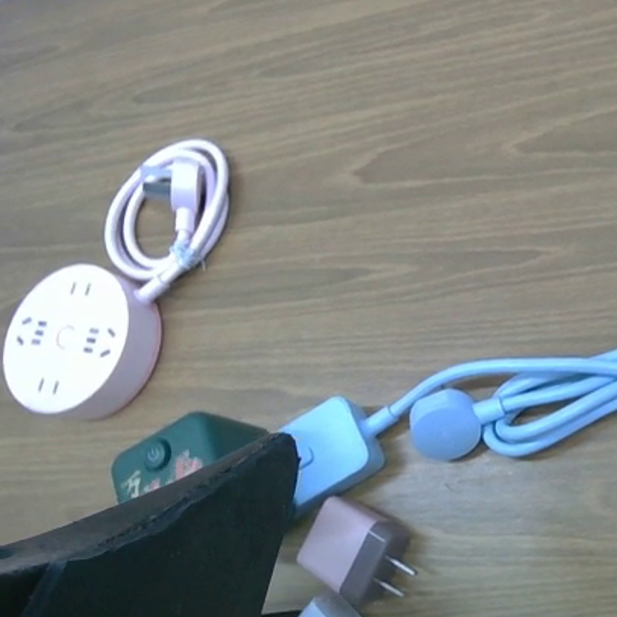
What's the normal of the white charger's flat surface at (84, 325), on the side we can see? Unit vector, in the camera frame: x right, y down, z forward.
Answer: [-0.50, -0.31, -0.81]
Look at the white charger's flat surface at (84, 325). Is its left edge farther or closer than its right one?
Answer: Farther.
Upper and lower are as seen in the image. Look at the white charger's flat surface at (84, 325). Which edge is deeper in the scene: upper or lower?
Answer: The upper edge.
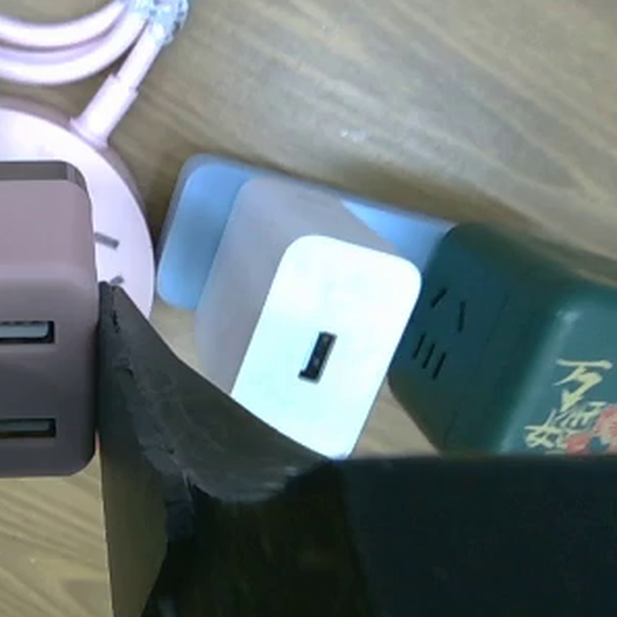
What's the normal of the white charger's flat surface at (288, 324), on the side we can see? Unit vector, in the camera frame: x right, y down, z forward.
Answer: [0.26, 0.36, -0.90]
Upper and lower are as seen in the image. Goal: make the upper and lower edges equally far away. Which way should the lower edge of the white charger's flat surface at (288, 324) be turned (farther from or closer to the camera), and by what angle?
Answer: Turn it 23° closer to the camera.
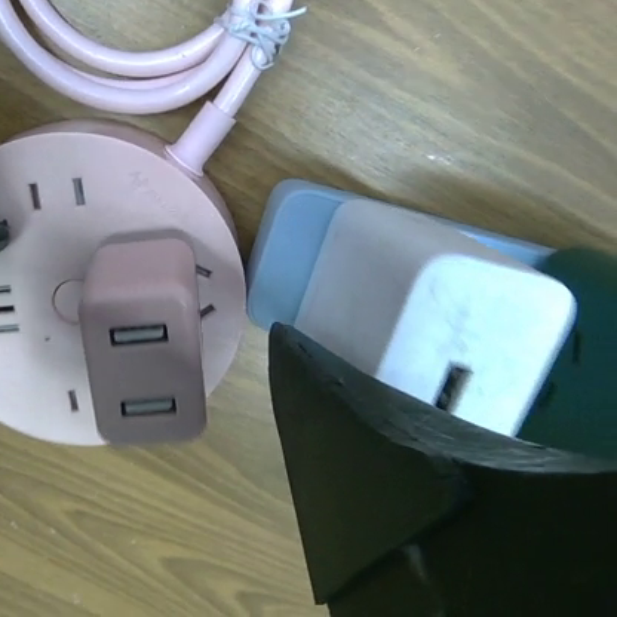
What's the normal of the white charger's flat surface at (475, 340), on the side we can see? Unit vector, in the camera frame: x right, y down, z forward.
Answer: [0.20, 0.41, -0.89]
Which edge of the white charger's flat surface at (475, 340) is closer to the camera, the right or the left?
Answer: The left edge.
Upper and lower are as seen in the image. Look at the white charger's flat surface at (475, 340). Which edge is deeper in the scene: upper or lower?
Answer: The lower edge.
